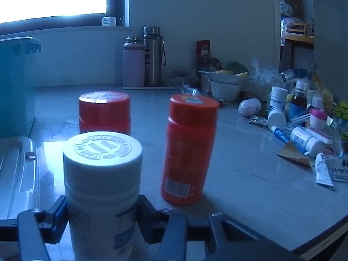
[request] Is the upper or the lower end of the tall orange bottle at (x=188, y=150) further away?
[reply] Lower
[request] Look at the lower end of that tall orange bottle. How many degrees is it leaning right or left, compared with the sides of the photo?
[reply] Left by 9 deg
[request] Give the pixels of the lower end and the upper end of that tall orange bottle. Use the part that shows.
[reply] (x=178, y=205) and (x=195, y=95)
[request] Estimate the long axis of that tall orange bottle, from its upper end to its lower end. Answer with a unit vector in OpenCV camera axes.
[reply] x=-0.11, y=0.94, z=0.31
